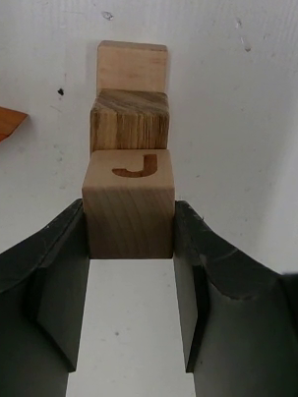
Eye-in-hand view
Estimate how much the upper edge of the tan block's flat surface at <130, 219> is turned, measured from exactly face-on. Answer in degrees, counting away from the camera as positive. -32
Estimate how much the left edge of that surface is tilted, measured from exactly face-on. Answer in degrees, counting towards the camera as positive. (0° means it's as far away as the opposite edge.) -2
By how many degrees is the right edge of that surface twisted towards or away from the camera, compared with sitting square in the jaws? 0°
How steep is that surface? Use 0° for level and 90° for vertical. 3°
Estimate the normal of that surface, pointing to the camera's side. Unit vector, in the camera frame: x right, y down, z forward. [0.01, 0.48, -0.88]
